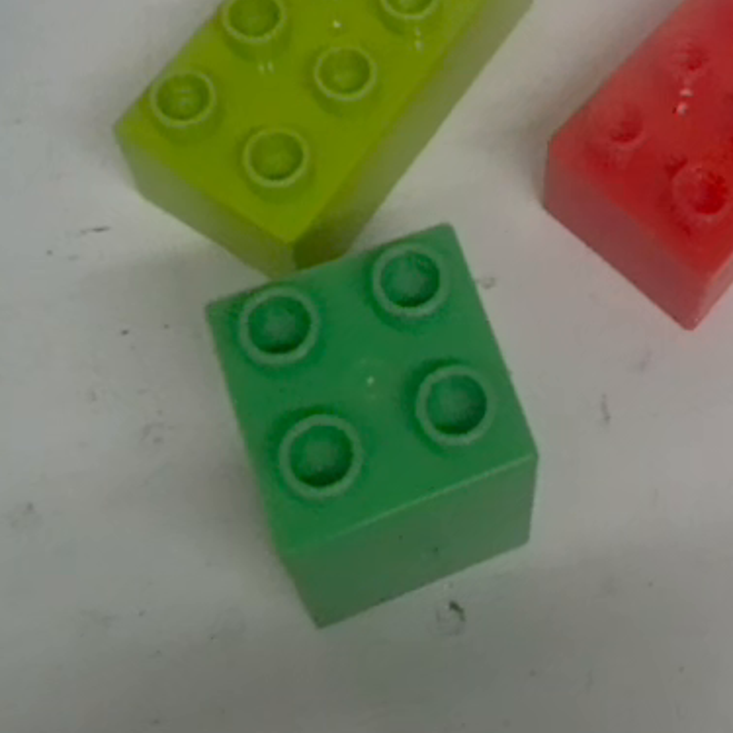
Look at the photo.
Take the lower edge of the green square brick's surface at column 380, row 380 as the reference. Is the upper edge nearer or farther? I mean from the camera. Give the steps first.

Normal (right, down, forward): x=-0.05, y=-0.37, z=-0.93
Result: Farther

